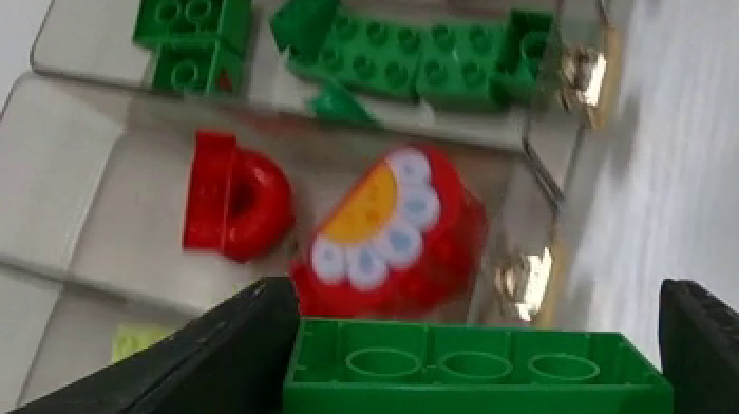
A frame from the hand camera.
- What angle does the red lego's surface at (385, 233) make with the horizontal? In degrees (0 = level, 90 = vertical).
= 2 degrees
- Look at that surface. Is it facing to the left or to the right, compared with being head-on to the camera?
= Left
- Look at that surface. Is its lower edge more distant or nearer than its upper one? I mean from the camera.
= Nearer
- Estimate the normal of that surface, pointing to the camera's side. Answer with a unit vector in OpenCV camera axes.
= x=-0.39, y=-0.27, z=-0.88
